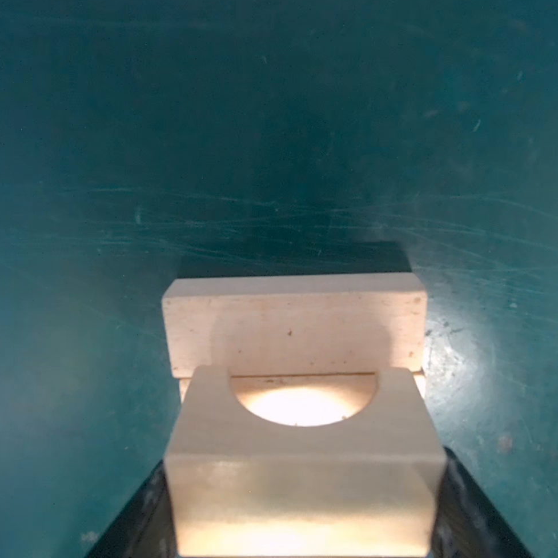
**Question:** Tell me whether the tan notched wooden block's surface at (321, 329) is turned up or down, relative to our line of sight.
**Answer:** down

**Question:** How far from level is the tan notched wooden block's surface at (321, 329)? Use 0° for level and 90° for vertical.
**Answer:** 7 degrees

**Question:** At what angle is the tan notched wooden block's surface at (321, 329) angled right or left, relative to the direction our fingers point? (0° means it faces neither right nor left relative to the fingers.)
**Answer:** 1 degree left

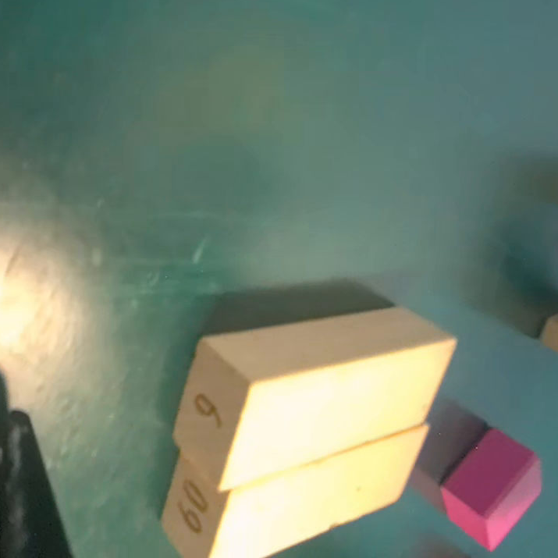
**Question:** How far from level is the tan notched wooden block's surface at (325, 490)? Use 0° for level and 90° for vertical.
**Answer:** 3 degrees

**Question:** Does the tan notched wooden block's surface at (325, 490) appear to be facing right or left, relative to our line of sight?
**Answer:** right

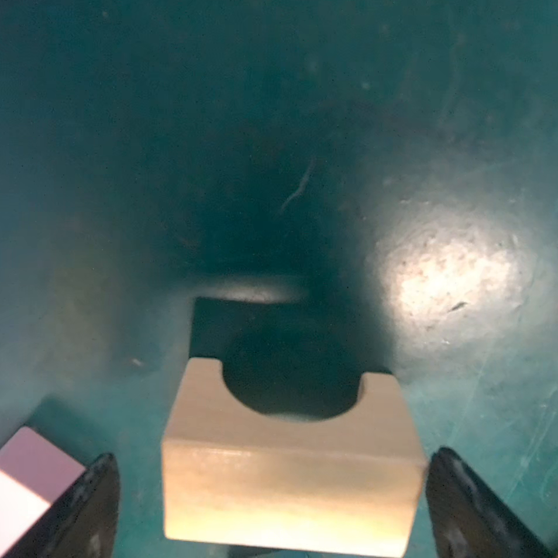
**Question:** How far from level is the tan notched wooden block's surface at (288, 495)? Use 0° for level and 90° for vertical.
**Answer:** 2 degrees

